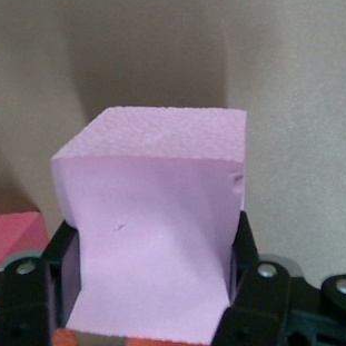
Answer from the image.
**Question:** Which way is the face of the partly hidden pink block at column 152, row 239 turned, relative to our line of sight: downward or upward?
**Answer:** Downward

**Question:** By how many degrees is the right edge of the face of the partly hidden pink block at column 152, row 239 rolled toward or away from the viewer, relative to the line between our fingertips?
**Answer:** Toward the viewer by 7 degrees

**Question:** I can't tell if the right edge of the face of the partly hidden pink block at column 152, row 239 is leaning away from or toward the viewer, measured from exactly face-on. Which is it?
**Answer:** Toward the viewer

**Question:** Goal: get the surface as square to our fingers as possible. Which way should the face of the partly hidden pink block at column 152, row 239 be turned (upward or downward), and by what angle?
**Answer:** Turn it upward by 7 degrees

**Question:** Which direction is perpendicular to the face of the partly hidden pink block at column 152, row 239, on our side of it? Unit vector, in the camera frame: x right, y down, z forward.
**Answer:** (-0.14, 0.40, -0.91)

